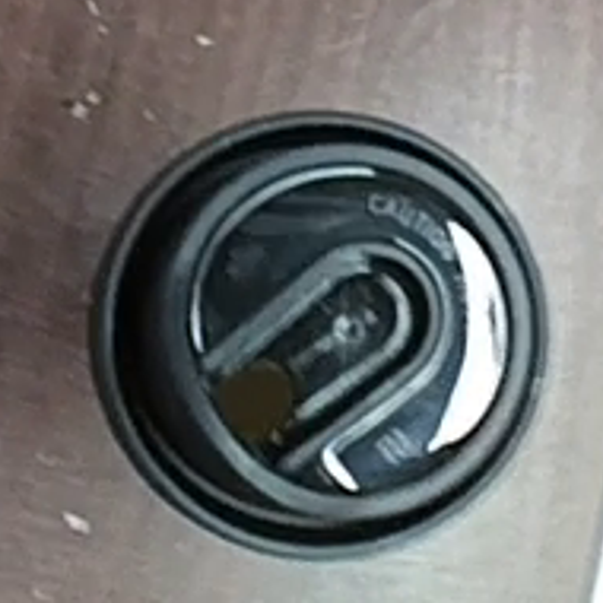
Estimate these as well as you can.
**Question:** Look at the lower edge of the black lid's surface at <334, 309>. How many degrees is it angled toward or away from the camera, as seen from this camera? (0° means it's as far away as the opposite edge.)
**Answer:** 4 degrees toward

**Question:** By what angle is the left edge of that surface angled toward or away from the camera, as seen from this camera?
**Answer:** 16 degrees toward

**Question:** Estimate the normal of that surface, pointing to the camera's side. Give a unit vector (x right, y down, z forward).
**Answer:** [0.24, -0.08, -0.97]

